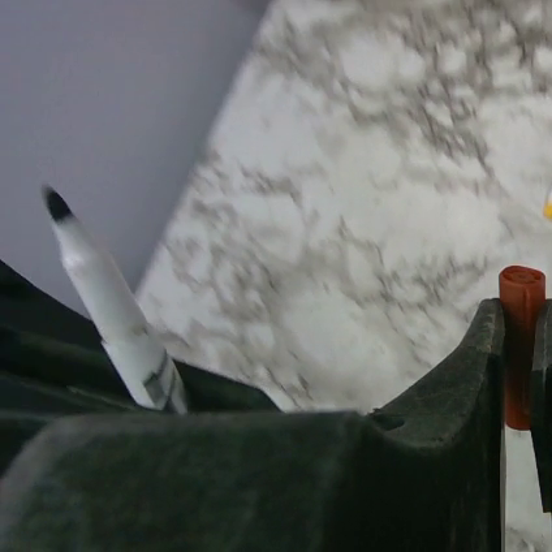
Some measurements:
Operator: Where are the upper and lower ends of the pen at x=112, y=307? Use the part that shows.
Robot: x=45, y=186 and x=173, y=418
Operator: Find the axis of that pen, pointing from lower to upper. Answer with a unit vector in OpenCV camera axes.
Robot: x=-0.31, y=-0.86, z=-0.40
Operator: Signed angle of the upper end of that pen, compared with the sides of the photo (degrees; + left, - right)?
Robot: 29
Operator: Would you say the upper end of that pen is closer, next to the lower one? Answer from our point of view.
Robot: yes
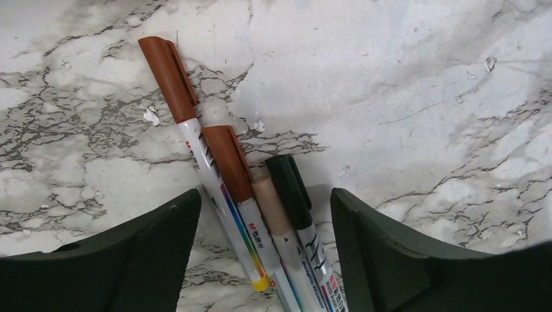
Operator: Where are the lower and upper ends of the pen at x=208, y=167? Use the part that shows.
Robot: x=261, y=291 and x=152, y=35
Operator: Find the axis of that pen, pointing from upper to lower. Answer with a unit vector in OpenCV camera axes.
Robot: x=0.36, y=0.92, z=0.13
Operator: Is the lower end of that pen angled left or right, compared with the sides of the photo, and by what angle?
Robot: right by 23°
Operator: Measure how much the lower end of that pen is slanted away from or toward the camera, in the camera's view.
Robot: away from the camera by 6°
